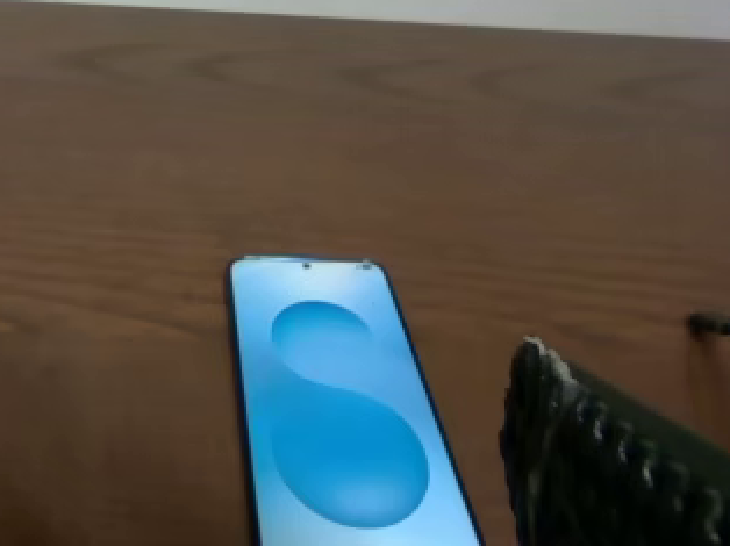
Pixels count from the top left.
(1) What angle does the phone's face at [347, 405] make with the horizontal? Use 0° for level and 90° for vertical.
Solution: 1 degree
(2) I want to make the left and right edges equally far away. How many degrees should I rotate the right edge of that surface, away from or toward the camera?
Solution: turn it 14 degrees toward the camera
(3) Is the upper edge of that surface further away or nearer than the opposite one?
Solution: further away
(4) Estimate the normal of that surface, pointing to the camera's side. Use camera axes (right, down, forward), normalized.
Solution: x=0.20, y=-0.73, z=-0.65
